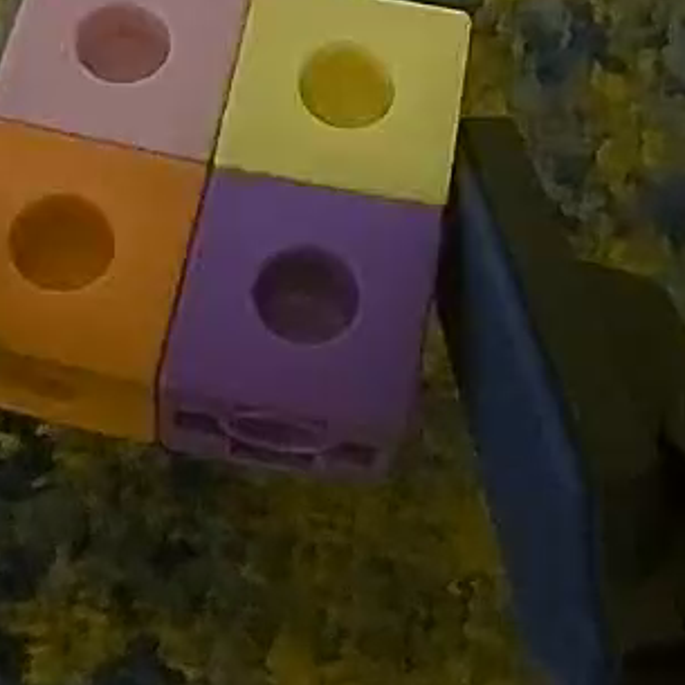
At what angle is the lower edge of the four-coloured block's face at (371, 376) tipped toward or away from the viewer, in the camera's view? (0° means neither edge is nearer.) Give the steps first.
Normal (right, down, forward): x=0.11, y=-0.32, z=-0.94
Result: 17° toward
